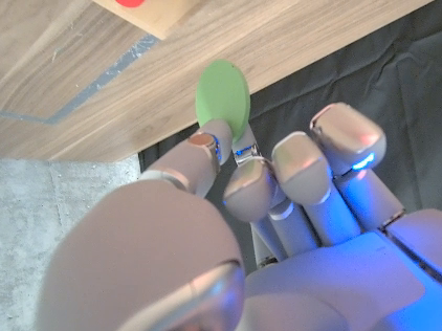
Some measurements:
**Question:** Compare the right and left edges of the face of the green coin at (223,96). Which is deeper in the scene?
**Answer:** The left edge

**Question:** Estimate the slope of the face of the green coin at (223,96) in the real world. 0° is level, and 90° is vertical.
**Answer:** 89°

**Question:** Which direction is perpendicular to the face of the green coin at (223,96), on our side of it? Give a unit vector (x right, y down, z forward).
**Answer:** x=-0.58, y=-0.02, z=-0.81

